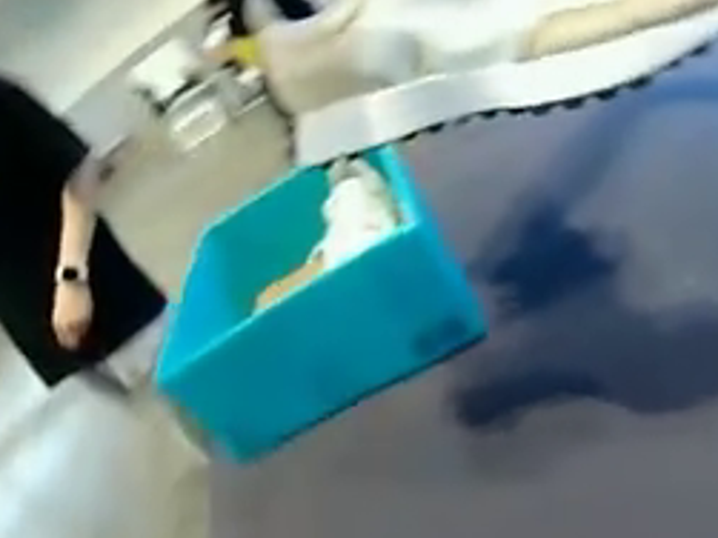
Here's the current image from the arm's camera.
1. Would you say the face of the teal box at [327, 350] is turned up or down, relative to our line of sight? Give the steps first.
Normal (right, down, forward): (0.10, 0.47, -0.88)
Result: Down
